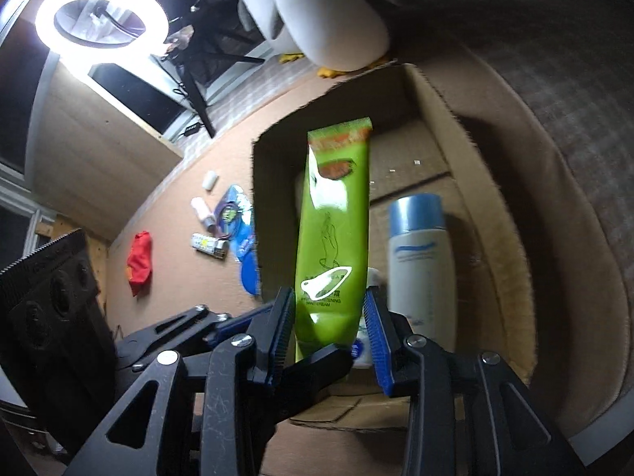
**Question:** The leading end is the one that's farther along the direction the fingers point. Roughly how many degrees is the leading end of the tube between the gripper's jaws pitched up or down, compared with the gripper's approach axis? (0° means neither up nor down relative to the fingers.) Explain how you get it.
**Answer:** Ends: upper <343, 114>; lower <323, 363>
Axis, lower to upper (right, down, forward): [0.09, -0.98, 0.15]
Fingers: [0.04, -0.29, 0.96]
Result: Up by 64°

